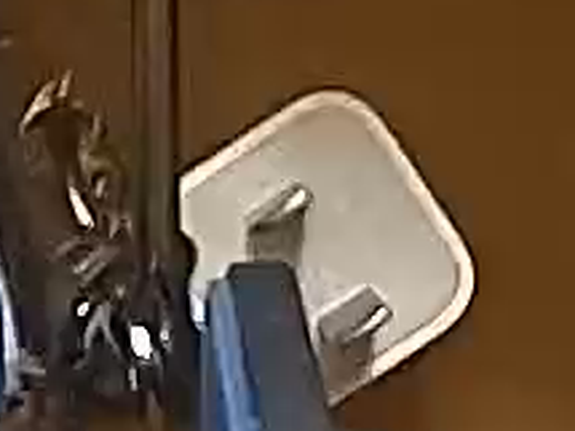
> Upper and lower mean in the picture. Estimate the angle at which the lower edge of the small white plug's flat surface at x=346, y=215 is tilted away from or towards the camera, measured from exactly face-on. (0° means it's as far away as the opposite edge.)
4° away.
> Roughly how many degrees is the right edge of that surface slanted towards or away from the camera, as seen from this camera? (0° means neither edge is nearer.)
2° away.
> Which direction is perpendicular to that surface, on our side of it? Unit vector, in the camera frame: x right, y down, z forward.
x=0.00, y=0.08, z=-1.00
